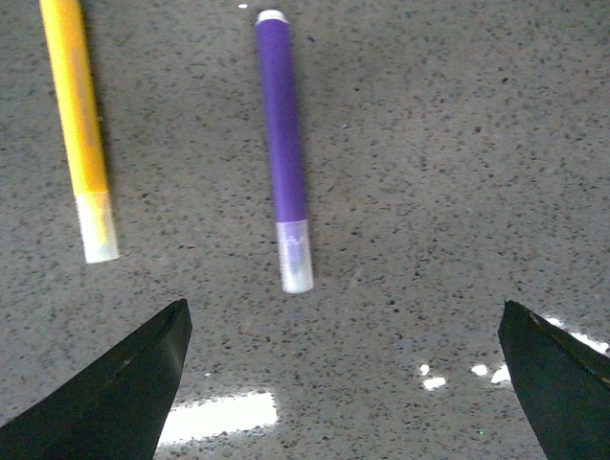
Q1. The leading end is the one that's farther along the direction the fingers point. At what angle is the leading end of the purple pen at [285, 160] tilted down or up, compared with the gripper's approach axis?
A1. 66 degrees up

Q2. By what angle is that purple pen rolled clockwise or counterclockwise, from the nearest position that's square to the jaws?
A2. 8 degrees counterclockwise

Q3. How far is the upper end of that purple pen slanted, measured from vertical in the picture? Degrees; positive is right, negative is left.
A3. -6

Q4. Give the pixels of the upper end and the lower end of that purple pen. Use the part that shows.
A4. [270, 10] and [298, 292]

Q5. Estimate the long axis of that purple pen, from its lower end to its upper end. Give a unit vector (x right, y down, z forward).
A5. [-0.10, -0.99, -0.08]

